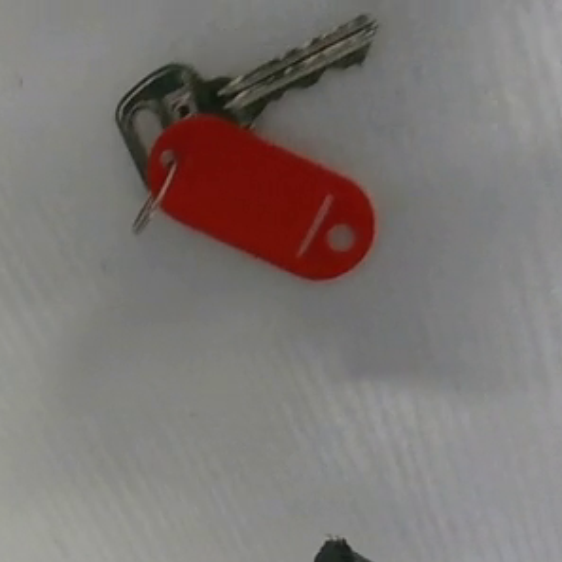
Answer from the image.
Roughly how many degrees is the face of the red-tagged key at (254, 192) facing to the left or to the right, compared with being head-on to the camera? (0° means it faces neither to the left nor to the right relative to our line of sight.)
left by 5 degrees
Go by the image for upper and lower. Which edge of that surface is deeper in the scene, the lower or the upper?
lower
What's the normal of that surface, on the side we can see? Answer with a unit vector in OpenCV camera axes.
[-0.06, 0.28, -0.96]
